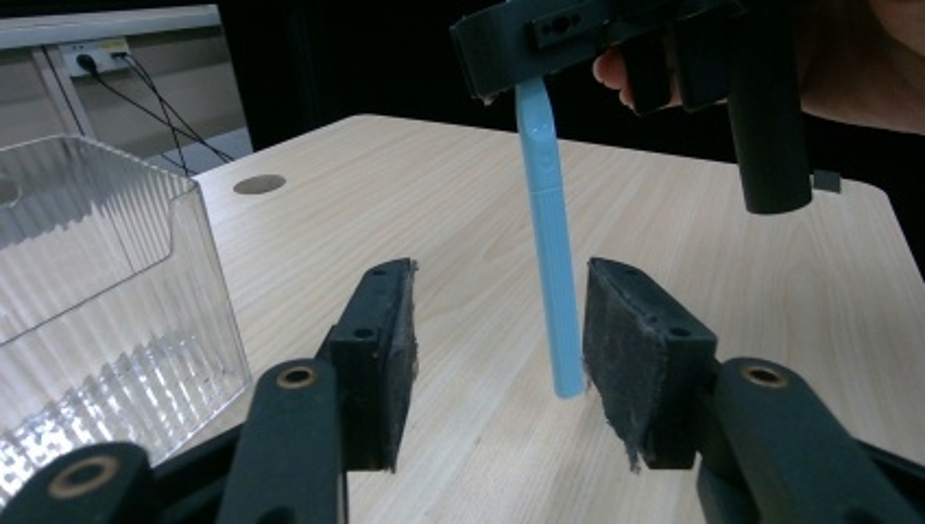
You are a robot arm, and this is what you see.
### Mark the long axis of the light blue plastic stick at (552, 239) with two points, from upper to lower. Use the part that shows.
(533, 80) and (570, 396)

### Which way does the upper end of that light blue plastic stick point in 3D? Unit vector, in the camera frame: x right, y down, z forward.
x=-0.16, y=-0.96, z=-0.22

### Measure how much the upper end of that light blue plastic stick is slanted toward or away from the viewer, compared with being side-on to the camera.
Toward by 13°.

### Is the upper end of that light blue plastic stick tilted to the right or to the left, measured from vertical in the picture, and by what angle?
Left by 7°.

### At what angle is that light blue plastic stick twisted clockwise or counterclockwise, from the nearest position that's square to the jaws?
CCW by 9°.

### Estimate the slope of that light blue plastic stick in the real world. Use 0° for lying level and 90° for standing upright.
70°.

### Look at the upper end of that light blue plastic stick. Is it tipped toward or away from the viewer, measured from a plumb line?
Away.

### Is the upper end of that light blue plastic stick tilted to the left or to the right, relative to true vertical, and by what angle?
Left by 11°.

